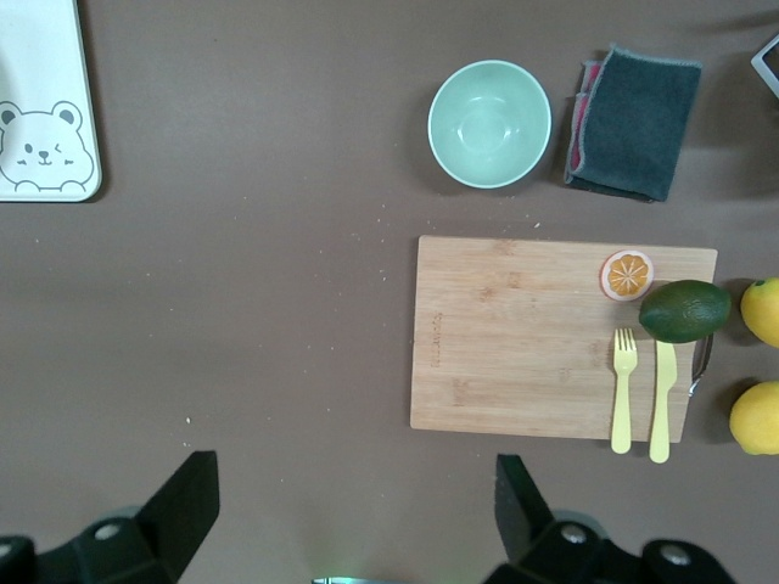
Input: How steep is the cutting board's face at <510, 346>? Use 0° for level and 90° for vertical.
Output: 0 deg
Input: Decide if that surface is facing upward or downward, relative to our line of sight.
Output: downward
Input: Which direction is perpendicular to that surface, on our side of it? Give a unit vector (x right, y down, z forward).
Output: [-0.08, 0.23, -0.97]
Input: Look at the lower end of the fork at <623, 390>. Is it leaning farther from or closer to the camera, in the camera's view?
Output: farther from the camera
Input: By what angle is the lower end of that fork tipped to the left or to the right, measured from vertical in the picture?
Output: to the left by 3 deg
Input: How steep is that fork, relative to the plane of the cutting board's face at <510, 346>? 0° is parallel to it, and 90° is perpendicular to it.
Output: 3 deg
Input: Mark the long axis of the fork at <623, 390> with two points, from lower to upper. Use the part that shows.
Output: <619, 453> and <626, 328>
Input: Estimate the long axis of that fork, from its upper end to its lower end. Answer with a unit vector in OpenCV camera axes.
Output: [0.09, 0.96, 0.28]
